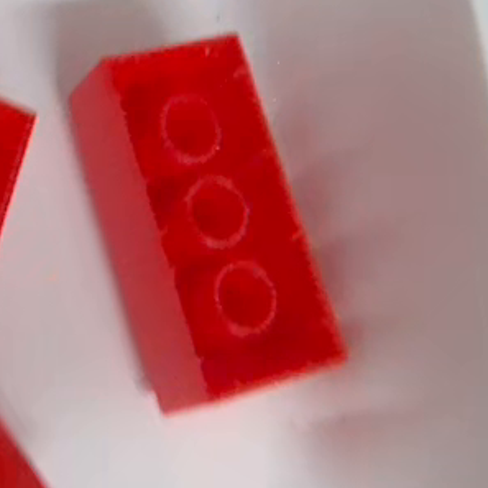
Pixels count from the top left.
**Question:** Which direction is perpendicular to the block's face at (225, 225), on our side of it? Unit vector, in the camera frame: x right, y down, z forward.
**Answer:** [0.37, -0.19, -0.91]

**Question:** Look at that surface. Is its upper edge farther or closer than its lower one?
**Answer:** Farther.

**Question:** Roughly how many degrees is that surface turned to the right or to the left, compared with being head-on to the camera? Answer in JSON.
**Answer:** {"direction": "right", "degrees": 21}

